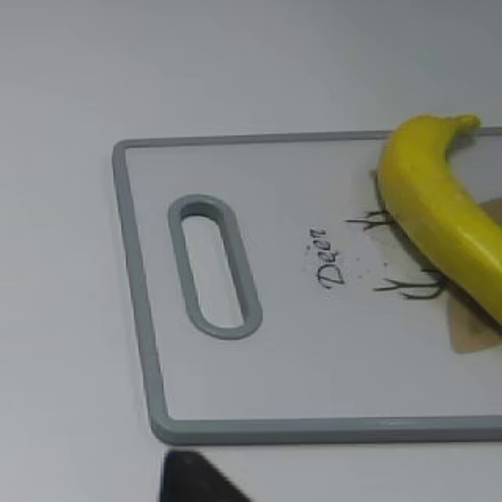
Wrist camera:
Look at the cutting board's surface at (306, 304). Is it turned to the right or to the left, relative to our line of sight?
Right.

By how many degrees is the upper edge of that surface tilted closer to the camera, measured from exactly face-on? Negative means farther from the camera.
-41

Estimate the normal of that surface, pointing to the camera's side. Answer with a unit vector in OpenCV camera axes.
x=0.19, y=-0.69, z=-0.70

